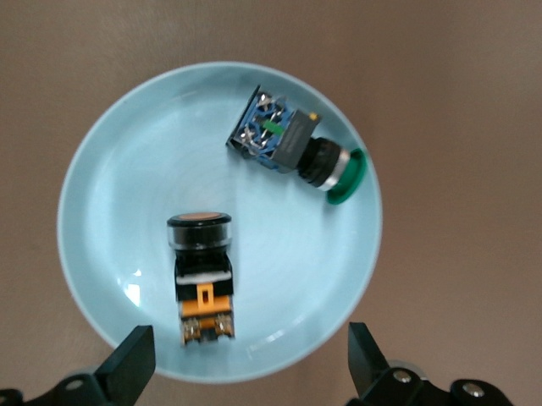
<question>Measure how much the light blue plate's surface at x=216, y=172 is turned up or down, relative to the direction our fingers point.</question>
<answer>Down by 1 degree</answer>
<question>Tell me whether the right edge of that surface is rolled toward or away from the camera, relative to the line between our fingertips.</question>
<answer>Away</answer>
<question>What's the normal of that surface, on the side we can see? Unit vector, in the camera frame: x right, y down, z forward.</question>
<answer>x=0.26, y=0.09, z=-0.96</answer>
